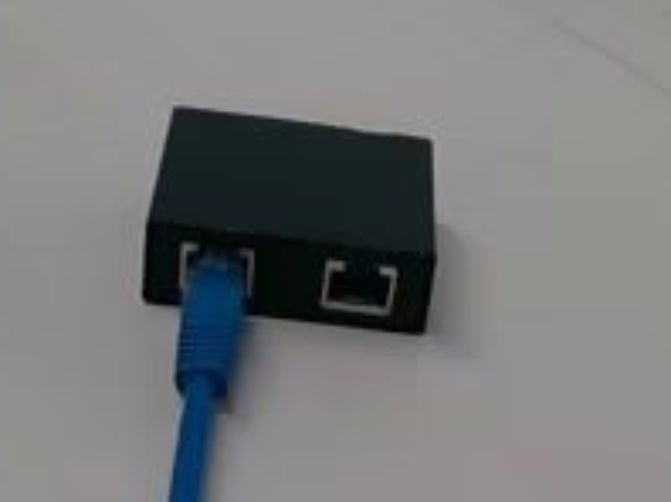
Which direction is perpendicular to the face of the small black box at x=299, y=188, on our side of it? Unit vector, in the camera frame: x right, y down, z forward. [0.15, -0.83, -0.54]
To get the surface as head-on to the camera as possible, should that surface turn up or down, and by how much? Turn it 59 deg down
